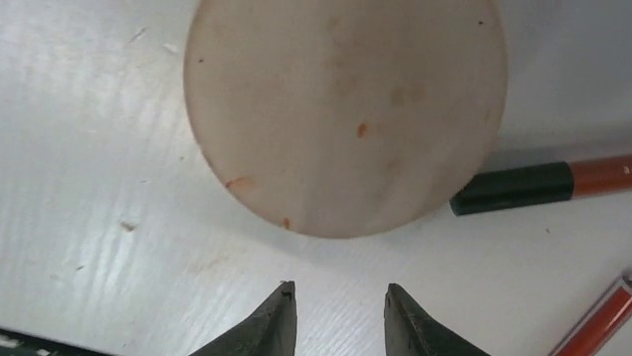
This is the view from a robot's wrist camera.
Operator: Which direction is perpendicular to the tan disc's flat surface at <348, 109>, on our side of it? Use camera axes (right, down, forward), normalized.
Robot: [0.05, 0.46, -0.89]
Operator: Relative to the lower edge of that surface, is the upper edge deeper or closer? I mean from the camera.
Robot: closer
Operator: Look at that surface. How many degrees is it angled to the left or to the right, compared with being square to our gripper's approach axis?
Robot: 6° to the right
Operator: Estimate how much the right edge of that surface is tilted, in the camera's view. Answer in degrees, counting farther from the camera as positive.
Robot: 7
